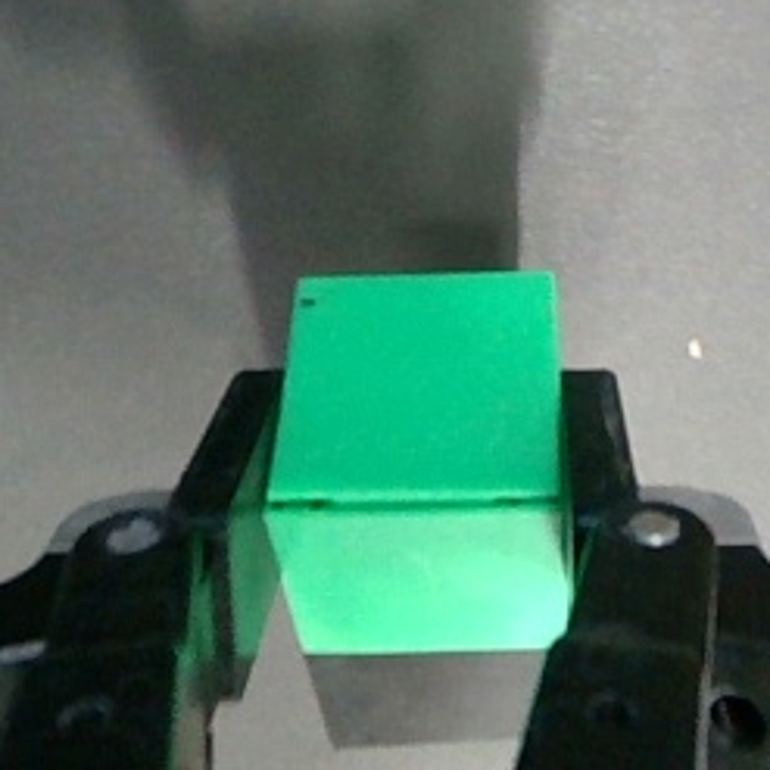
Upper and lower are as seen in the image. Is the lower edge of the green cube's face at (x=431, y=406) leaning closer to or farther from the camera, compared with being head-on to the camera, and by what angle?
closer to the camera by 35°
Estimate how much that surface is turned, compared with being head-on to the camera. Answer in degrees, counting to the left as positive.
3
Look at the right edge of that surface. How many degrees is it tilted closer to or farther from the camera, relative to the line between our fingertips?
farther from the camera by 1°
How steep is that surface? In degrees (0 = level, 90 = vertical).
89°
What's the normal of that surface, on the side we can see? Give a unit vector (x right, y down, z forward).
x=-0.08, y=-0.58, z=-0.81
